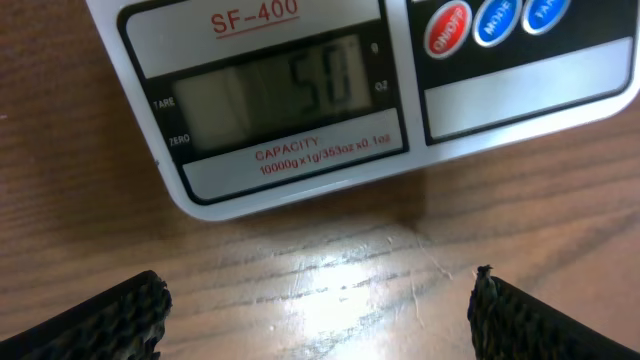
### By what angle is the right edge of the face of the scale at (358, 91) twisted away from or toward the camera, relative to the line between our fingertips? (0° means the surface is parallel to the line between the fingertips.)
Away from the camera by 6°.

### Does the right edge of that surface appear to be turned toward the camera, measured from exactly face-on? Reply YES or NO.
NO

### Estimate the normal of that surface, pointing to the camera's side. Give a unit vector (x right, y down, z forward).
x=0.10, y=0.32, z=-0.94

